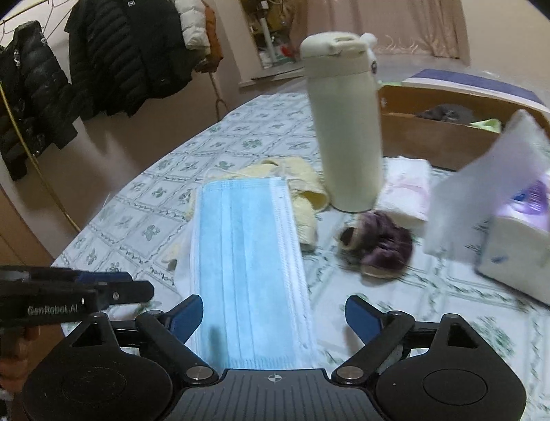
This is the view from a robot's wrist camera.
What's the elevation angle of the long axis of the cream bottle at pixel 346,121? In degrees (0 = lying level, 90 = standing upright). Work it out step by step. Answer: Ends: upper 330,31; lower 353,213
Axis, lower to upper (right, down, forward): x=-0.22, y=-0.81, z=-0.55
Up: x=-0.25, y=-0.77, z=-0.58
Result: 87°
